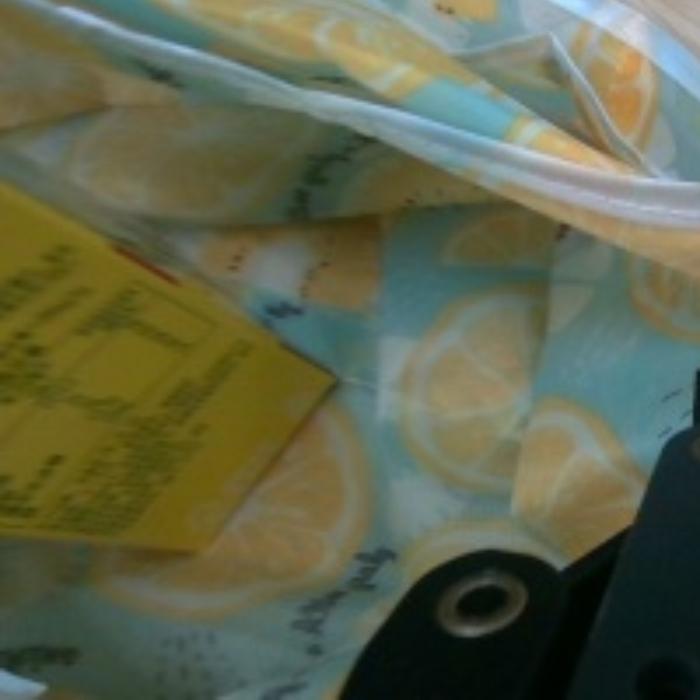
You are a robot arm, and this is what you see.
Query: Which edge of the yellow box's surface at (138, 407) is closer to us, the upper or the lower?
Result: the upper edge
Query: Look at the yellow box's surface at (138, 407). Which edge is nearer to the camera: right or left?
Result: the left edge
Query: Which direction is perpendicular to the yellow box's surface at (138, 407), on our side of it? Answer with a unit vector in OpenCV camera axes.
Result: [0.70, 0.45, -0.55]
